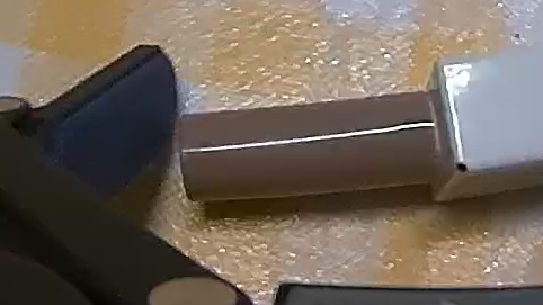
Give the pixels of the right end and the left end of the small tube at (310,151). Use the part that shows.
(440,136) and (180,161)
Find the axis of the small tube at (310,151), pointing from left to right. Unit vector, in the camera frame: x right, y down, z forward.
x=0.99, y=-0.10, z=-0.01
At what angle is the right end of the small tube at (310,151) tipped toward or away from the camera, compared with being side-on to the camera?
Away by 2°
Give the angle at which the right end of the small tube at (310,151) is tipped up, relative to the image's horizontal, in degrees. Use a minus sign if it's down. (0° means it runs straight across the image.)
6
